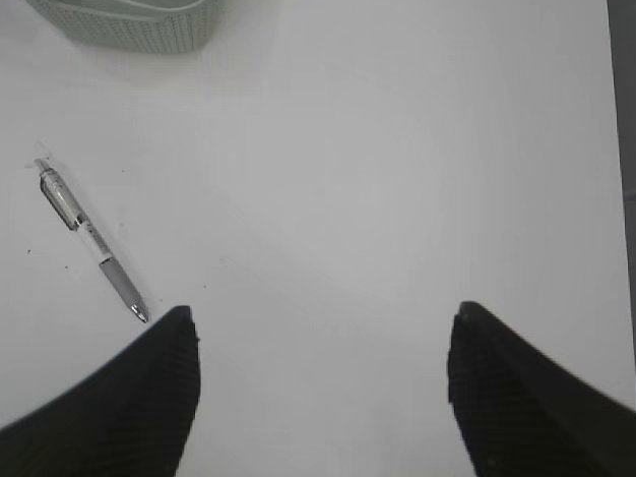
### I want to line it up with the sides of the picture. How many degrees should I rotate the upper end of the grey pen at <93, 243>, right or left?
turn it right by 36°

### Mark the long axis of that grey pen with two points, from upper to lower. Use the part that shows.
<34, 160> and <148, 320>

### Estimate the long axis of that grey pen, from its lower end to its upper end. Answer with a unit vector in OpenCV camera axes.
[-0.59, -0.80, 0.02]

